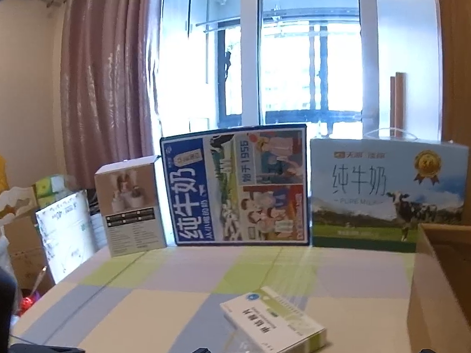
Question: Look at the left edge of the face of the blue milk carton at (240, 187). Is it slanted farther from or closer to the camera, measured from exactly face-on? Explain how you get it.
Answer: Normal (right, down, forward): [-0.29, 0.20, -0.94]
Result: farther

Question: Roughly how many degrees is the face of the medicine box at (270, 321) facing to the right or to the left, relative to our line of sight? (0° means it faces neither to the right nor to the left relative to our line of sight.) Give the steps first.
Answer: Normal (right, down, forward): [-0.11, -0.98, -0.16]
Result: left by 10 degrees

